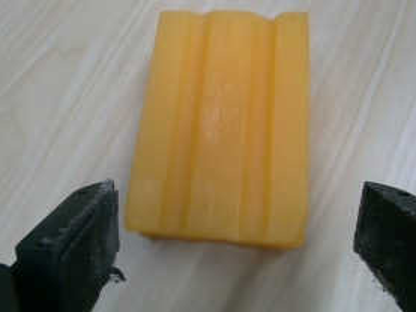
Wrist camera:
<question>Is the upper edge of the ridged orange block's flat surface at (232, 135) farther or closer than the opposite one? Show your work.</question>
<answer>Normal (right, down, forward): x=-0.08, y=-0.34, z=-0.94
Result: farther</answer>
